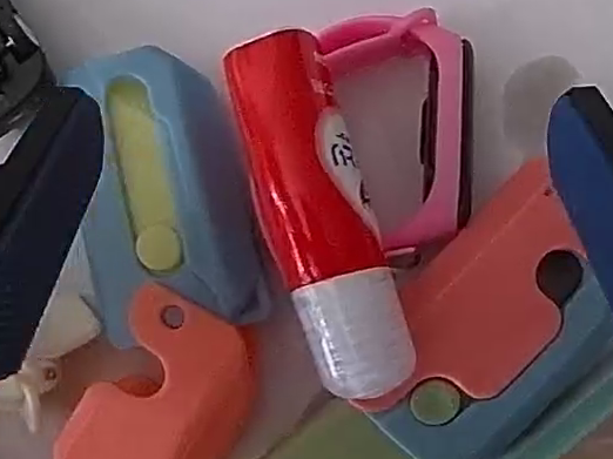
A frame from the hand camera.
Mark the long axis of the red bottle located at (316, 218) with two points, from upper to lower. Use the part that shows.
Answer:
(262, 35) and (375, 397)
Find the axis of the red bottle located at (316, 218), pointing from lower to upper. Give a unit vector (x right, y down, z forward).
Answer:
x=-0.28, y=-0.96, z=0.07
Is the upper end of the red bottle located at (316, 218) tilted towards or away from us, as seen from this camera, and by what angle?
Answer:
5° away
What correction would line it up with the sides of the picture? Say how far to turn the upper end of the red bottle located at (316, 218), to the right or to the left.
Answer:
turn it 17° right
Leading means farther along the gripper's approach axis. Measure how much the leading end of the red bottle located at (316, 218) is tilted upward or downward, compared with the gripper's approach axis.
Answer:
46° up
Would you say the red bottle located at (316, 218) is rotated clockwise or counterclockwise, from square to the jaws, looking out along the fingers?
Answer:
CCW
